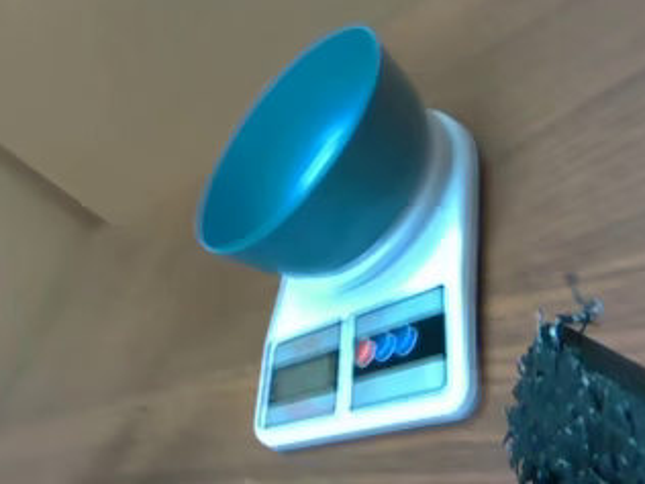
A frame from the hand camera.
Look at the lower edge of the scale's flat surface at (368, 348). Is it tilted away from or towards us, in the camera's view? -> towards
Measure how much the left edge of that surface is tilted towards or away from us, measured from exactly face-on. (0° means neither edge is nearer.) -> away by 47°
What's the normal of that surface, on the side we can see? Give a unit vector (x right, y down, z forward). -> x=-0.73, y=-0.43, z=-0.53
